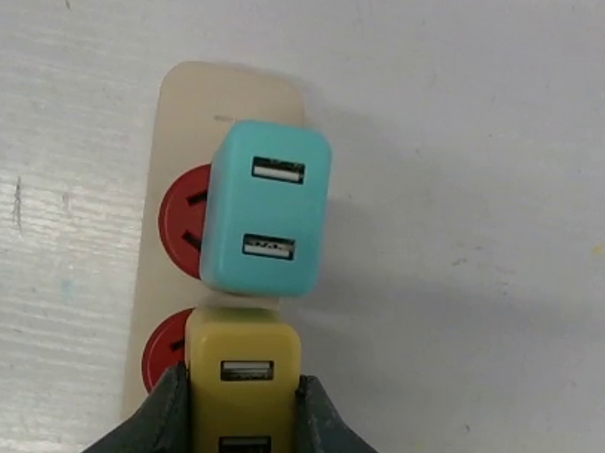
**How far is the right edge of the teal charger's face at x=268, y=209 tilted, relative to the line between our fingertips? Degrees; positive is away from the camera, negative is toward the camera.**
6

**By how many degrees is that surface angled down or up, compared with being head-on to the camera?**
up by 6°

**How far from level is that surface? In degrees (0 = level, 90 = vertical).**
2°

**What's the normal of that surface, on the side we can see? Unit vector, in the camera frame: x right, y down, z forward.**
x=0.15, y=-0.07, z=-0.99

